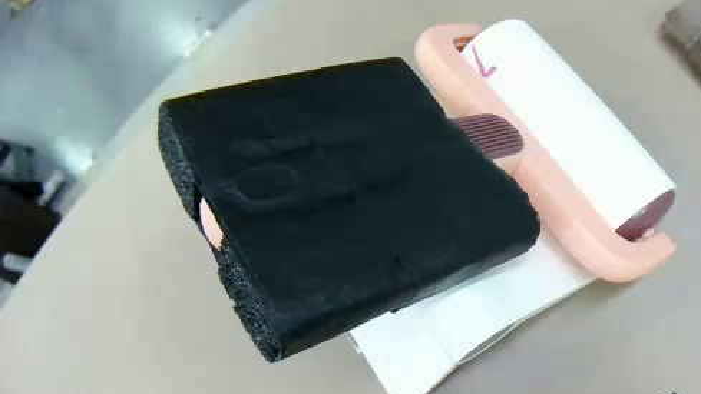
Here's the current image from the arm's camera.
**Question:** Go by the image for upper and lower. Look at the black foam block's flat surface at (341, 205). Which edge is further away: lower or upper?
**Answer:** The upper edge.

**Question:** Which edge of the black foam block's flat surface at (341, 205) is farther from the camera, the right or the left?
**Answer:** The right edge.

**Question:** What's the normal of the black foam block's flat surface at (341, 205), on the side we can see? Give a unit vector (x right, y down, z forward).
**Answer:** (0.20, -0.61, -0.77)

